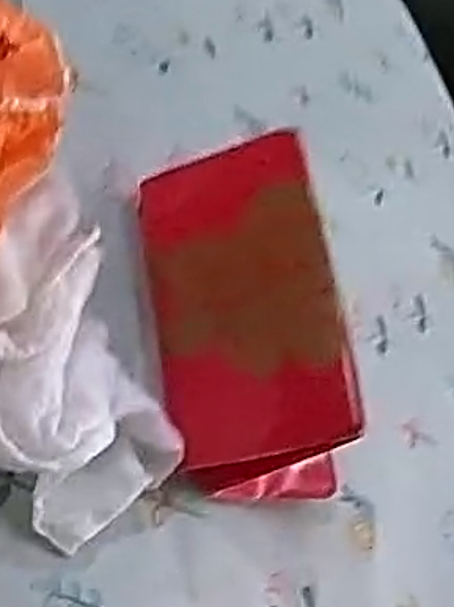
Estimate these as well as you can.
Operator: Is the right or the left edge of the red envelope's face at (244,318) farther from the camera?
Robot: the left edge
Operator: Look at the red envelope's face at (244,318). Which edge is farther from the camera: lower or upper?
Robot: the upper edge
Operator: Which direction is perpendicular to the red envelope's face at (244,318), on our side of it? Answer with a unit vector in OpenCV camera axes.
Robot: x=-0.42, y=-0.33, z=-0.85
